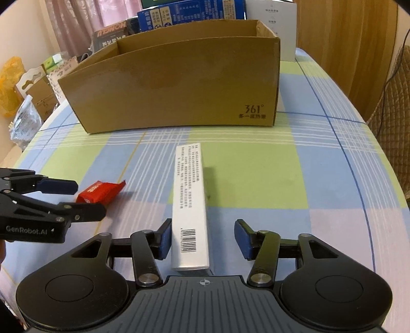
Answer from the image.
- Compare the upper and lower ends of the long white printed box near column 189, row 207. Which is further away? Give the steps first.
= Ends: upper column 189, row 142; lower column 190, row 270
Axis, lower to upper (right, down, forward): x=-0.05, y=-0.71, z=0.71
Result: the upper end
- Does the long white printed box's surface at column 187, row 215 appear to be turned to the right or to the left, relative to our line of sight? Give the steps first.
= Normal (right, down, forward): x=-0.15, y=-0.69, z=-0.70
Result: to the left
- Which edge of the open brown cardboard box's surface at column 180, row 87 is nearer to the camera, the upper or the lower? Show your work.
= Normal (right, down, forward): x=-0.13, y=0.77, z=-0.63
Result: the upper edge
